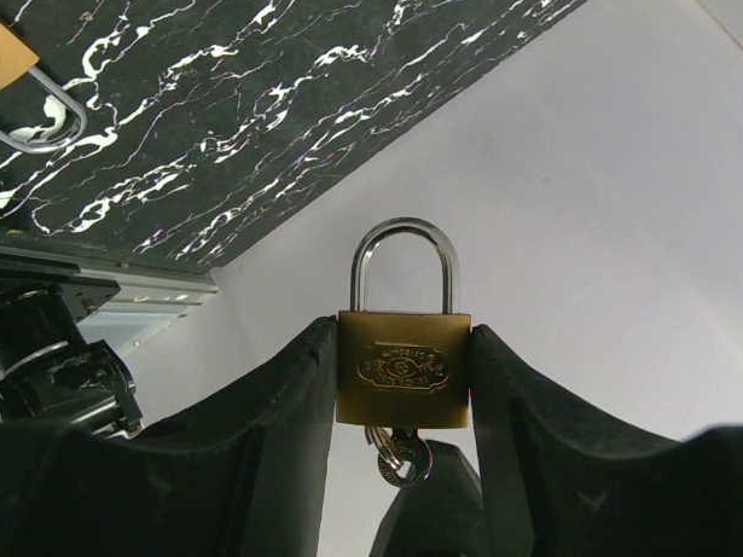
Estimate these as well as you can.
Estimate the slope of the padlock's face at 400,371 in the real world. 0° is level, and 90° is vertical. 89 degrees
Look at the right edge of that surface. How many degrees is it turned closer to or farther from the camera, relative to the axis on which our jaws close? 5 degrees closer
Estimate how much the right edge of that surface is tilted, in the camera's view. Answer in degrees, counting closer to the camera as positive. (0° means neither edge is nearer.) 6
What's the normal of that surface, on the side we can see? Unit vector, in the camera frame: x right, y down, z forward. x=-0.16, y=-0.08, z=-0.98
